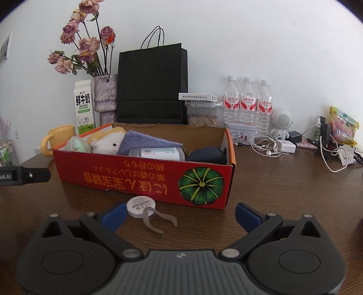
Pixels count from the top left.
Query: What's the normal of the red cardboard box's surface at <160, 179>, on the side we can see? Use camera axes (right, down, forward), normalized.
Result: [-0.21, 0.35, -0.91]
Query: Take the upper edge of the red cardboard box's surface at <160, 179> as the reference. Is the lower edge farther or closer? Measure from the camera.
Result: Farther.
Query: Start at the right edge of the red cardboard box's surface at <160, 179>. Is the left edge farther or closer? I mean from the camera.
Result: Farther.
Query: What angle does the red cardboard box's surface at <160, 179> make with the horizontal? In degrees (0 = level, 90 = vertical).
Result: 88 deg.
